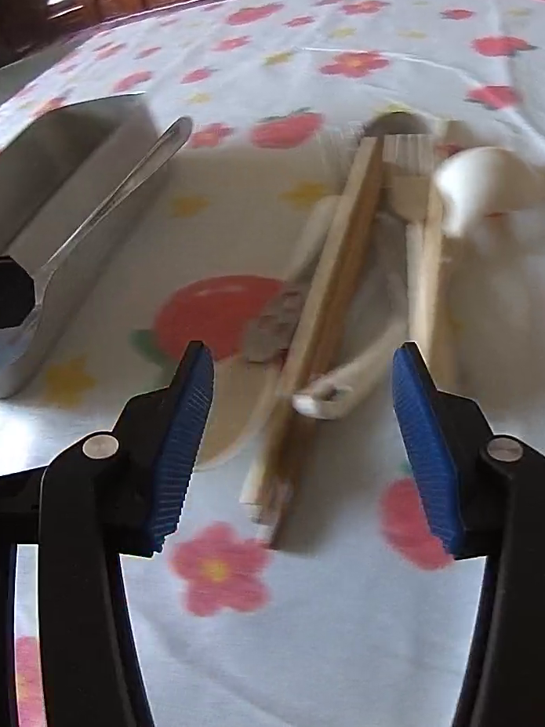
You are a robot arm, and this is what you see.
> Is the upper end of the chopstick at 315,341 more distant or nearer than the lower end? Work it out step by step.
Ends: upper 377,139; lower 249,540
Axis, lower to upper (right, down, forward): (0.31, -0.86, 0.41)
Result: More distant.
